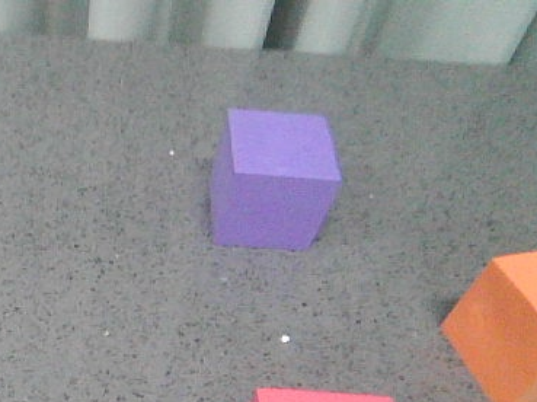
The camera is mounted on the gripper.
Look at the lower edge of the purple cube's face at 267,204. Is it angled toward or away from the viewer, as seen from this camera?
away from the viewer
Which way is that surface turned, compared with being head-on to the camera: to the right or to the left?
to the right
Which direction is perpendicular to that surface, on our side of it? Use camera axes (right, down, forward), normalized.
[0.12, 0.69, -0.72]
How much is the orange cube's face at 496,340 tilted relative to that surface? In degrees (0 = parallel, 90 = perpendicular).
71°
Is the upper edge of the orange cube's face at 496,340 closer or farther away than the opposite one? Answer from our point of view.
closer
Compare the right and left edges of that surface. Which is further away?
the left edge
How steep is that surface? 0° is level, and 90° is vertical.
90°
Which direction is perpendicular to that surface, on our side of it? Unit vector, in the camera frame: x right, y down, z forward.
[-0.88, 0.13, -0.46]
